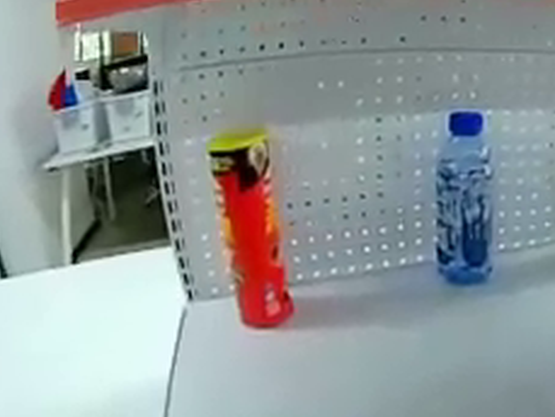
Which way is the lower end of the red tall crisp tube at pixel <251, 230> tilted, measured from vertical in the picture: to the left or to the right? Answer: Right.
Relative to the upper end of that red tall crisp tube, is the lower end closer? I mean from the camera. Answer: No.
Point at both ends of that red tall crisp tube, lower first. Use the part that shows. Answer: <269, 328> and <240, 132>
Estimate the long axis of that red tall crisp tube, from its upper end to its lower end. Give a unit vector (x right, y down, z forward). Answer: [0.12, 0.94, 0.32]
